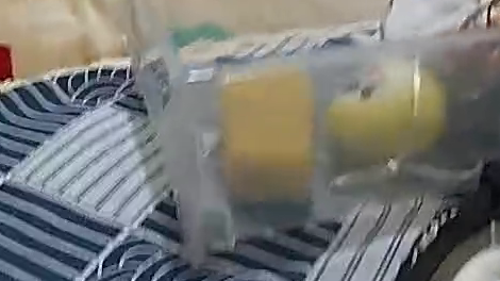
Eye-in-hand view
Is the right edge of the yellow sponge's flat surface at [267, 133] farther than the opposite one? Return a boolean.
true
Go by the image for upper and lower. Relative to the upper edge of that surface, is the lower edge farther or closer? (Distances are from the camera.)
farther
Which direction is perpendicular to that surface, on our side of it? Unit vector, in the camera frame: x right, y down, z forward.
(0.30, 0.59, -0.75)
